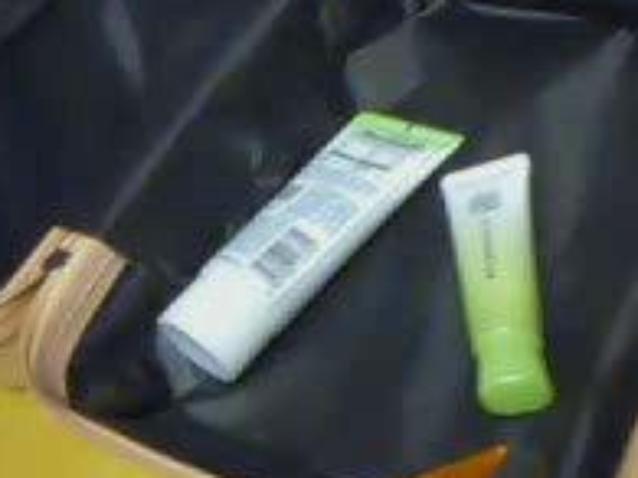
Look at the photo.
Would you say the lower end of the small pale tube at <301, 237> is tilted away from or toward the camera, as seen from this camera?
Toward the camera
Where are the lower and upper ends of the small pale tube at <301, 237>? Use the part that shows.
<178, 366> and <429, 110>
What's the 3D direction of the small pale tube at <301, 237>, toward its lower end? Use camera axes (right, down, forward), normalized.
(-0.60, 0.68, -0.43)
